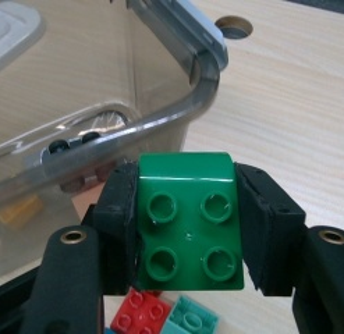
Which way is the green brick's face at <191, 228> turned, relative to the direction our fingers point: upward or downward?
upward

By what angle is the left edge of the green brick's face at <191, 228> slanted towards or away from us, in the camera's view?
3° towards us

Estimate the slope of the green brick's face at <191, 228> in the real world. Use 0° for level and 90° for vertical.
20°

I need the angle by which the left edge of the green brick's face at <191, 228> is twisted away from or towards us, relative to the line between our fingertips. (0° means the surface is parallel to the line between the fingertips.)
3° away from us

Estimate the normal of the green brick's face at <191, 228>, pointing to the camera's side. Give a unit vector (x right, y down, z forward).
[-0.01, -0.18, -0.98]

